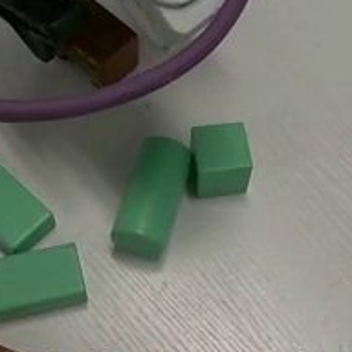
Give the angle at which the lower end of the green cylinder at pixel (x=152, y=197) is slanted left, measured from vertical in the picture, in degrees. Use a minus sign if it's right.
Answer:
16
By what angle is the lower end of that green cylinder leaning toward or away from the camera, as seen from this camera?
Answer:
toward by 25°
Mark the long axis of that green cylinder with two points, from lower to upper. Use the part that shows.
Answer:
(x=135, y=256) and (x=169, y=139)
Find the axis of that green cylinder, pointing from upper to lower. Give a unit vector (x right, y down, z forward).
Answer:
(-0.25, 0.86, -0.45)
